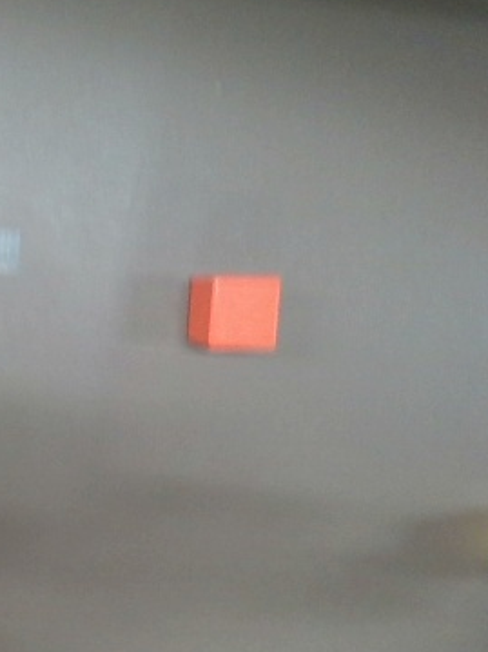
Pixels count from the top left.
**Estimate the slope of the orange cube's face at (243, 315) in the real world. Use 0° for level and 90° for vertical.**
1°

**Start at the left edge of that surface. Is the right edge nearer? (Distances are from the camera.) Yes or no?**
no

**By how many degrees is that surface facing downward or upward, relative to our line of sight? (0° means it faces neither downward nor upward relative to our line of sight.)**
4° down

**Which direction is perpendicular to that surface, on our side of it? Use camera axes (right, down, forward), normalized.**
(0.37, 0.08, -0.92)

